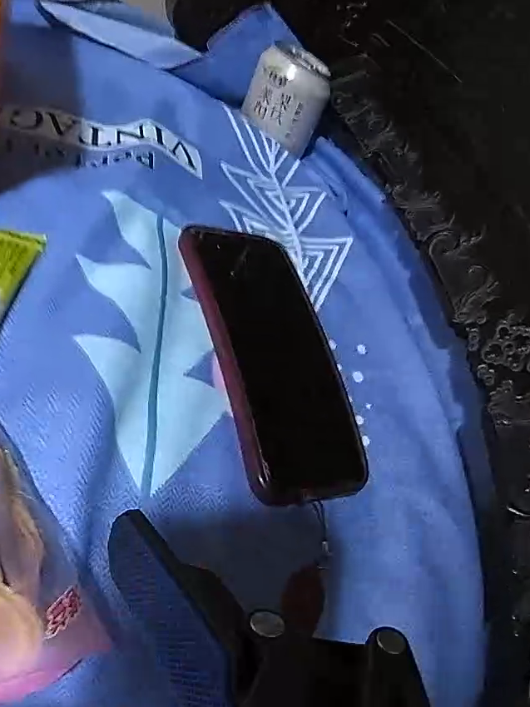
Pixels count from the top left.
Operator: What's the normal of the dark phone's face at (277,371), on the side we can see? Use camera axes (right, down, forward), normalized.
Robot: (0.53, -0.55, -0.65)
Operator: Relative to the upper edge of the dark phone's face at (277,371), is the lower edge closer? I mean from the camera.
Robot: yes
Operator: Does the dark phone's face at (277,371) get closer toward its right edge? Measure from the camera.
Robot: no
